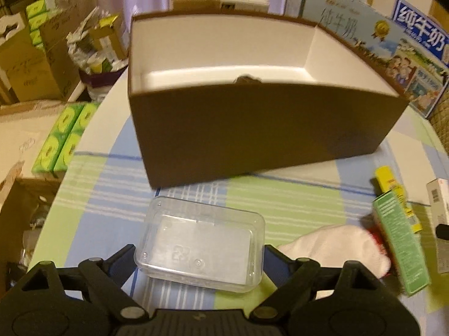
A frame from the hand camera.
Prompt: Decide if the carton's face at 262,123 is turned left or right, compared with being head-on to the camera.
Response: right

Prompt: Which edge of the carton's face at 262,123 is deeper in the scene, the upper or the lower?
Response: lower

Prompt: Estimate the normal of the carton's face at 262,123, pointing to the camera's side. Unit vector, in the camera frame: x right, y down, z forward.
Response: x=0.28, y=0.79, z=-0.55

